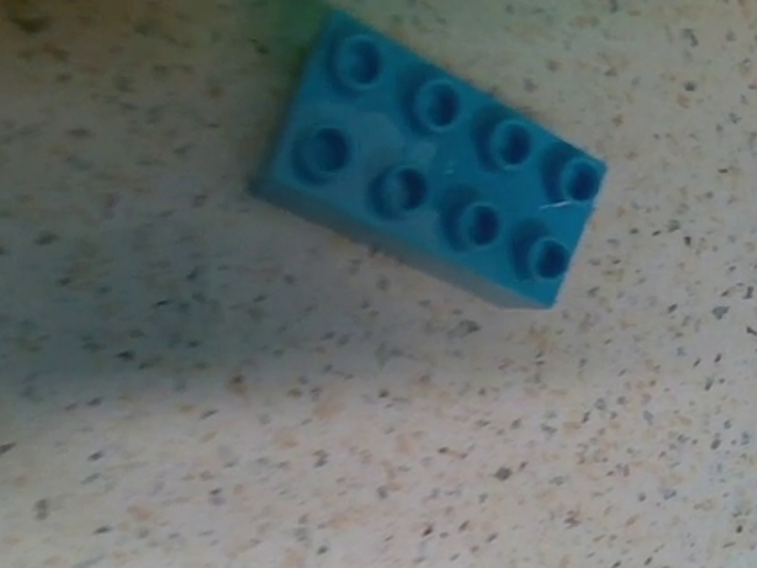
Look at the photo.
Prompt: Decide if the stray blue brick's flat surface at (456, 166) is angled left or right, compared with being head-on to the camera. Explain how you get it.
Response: Normal (right, down, forward): x=0.32, y=-0.01, z=-0.95
Result: Right

